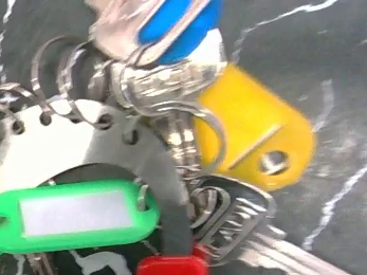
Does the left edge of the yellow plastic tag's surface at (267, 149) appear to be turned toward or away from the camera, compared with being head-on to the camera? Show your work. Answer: Normal (right, down, forward): x=0.24, y=0.17, z=-0.95
Result: toward
